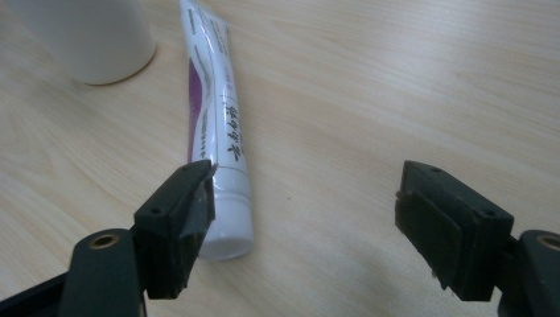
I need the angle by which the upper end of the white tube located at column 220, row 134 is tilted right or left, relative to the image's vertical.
9 deg left.
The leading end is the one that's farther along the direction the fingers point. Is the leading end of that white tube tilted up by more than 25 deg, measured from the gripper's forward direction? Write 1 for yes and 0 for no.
1
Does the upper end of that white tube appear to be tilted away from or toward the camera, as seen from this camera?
Away.
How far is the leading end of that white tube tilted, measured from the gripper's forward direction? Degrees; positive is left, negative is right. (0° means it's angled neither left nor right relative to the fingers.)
17
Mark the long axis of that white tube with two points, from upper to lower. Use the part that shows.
column 199, row 0 and column 240, row 256
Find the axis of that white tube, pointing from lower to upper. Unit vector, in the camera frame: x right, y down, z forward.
x=-0.23, y=-0.80, z=0.55
